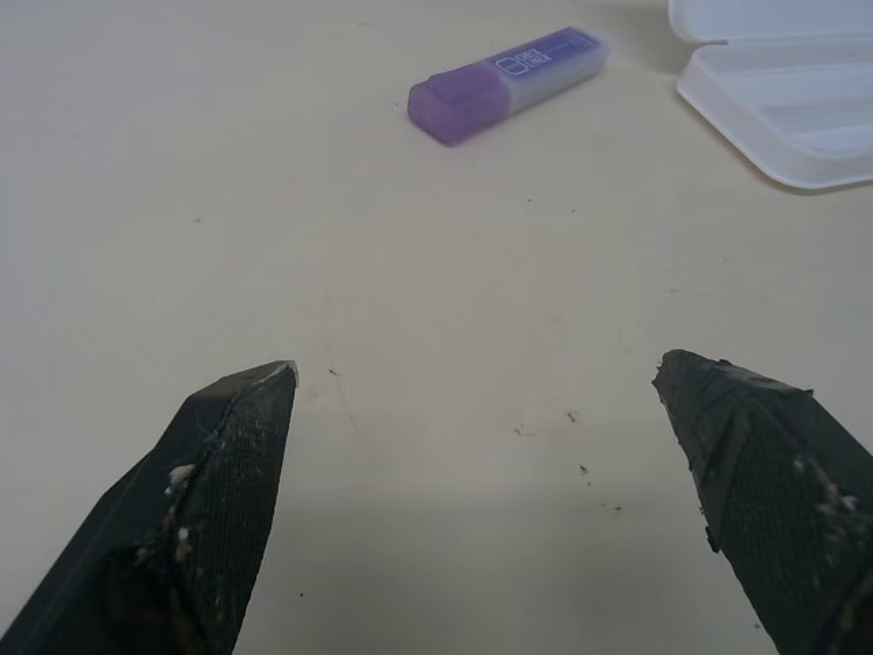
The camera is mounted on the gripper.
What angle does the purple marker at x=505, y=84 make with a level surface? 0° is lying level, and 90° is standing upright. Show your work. Ends: right x=605, y=38; left x=413, y=127
Axis, left to right (right, down, forward): (0.70, -0.52, 0.48)
Up: (0.10, -0.61, -0.79)
Result: 0 degrees
